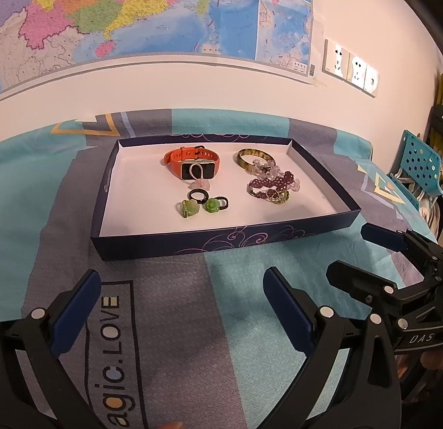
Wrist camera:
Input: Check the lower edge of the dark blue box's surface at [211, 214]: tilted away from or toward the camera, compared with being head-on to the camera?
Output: toward
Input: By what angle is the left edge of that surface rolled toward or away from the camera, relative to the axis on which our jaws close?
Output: 0 degrees
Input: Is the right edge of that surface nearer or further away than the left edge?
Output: further away
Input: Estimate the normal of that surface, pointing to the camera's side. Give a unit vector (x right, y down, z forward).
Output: [0.16, -0.70, -0.70]
